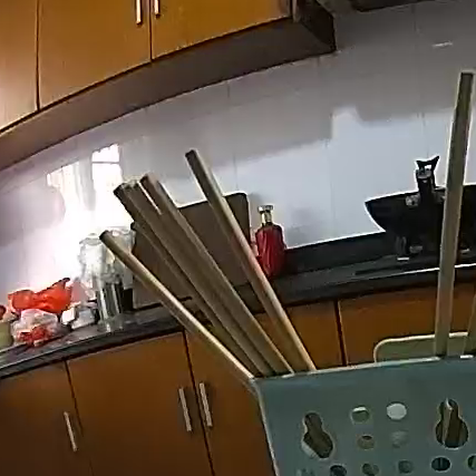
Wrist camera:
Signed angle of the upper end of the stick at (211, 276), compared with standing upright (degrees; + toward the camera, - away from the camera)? 11
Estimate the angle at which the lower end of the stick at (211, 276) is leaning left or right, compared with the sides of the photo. Right by 34 deg.
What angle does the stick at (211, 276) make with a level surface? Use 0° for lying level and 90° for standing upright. 63 deg.
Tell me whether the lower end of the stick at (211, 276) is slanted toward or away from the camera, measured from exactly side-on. Away from the camera.
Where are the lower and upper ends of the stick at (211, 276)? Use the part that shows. (282, 377) and (144, 175)
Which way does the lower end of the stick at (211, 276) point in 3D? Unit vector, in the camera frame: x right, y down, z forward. x=0.55, y=0.82, z=0.15
